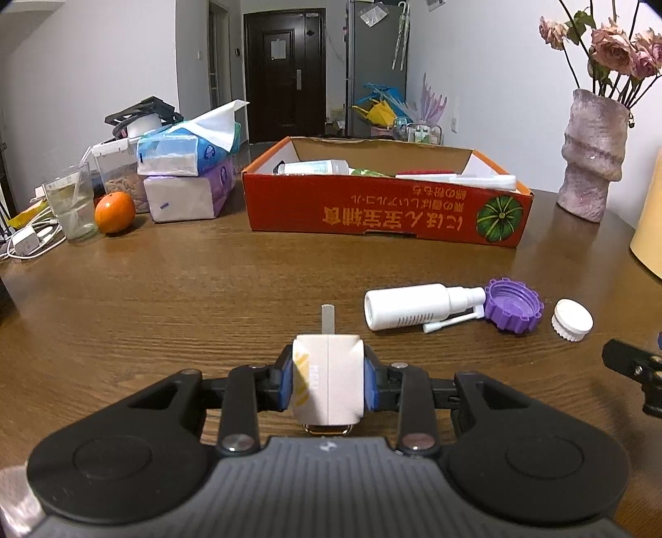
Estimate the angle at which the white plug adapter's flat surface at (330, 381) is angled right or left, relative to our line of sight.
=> right by 1°
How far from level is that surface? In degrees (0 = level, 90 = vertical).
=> 27°
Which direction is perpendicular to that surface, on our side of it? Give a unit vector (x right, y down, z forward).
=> x=0.02, y=-0.48, z=-0.88
